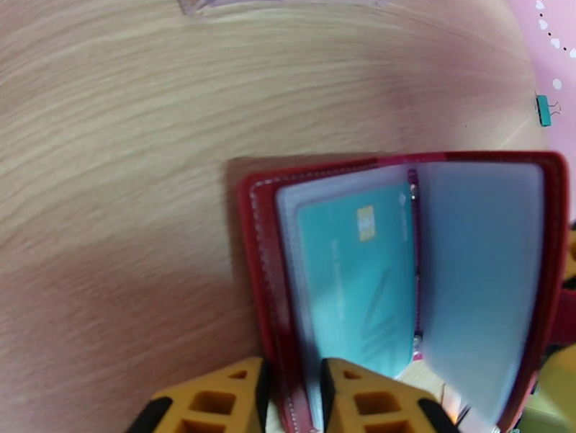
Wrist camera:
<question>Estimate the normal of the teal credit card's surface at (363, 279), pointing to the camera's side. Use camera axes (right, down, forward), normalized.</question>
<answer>[0.51, 0.08, -0.86]</answer>
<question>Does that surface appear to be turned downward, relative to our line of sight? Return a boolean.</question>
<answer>true</answer>
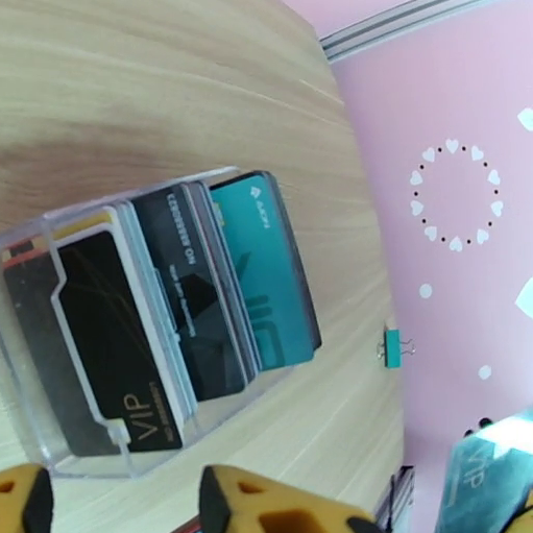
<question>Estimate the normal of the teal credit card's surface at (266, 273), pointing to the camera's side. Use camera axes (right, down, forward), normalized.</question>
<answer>[-0.08, 0.16, -0.98]</answer>
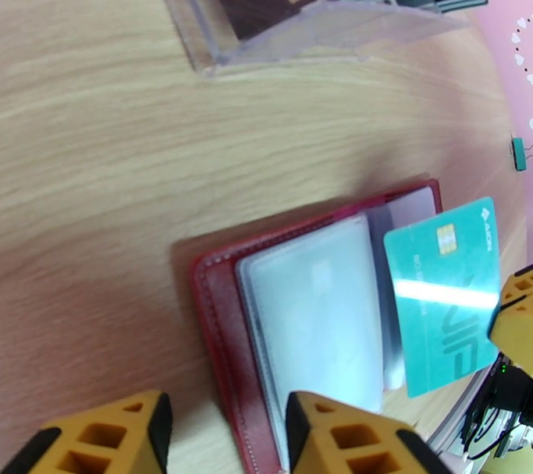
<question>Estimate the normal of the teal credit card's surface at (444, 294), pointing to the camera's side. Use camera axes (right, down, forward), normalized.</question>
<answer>[-0.11, 0.22, -0.97]</answer>
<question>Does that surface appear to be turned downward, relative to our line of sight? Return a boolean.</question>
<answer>true</answer>
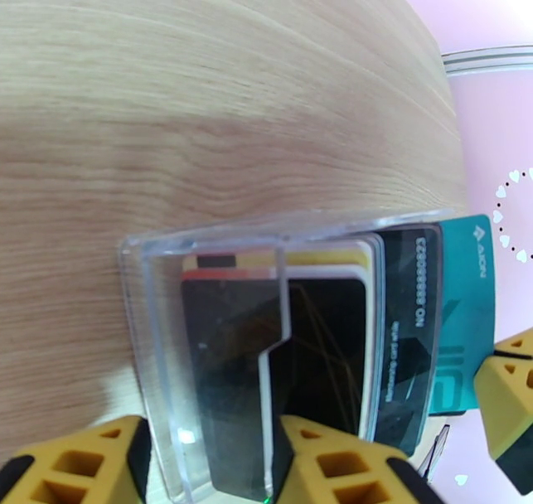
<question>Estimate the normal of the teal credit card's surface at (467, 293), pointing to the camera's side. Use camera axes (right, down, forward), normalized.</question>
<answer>[-0.53, 0.07, -0.85]</answer>
